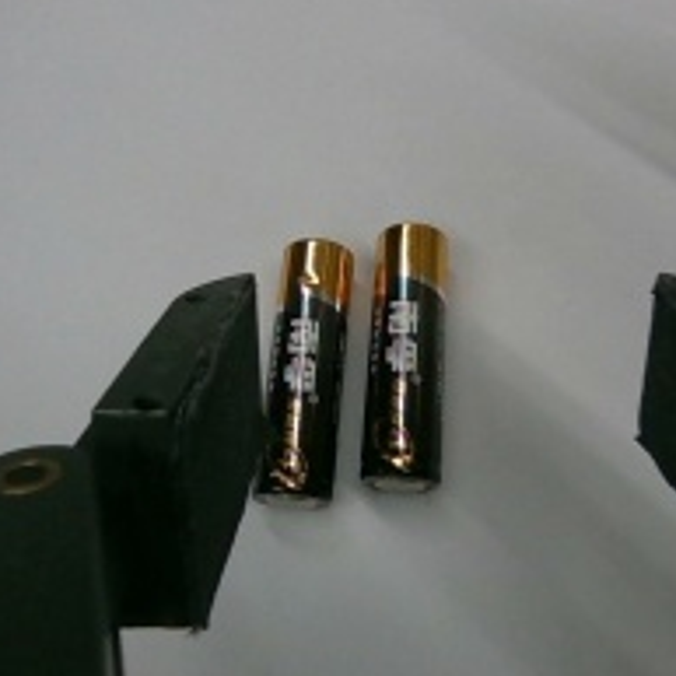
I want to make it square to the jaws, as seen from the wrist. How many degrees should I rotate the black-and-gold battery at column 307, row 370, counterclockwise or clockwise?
Turn it 3° counterclockwise
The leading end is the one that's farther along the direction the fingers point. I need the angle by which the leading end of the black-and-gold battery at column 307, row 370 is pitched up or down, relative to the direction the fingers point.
46° up
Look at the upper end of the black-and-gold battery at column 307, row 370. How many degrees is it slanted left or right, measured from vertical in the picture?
5° right
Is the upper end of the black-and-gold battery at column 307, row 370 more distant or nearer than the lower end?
More distant
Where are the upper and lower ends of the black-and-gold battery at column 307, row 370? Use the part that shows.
column 319, row 241 and column 295, row 504
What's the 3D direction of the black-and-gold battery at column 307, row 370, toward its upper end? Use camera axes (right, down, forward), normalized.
x=0.07, y=-0.93, z=0.37
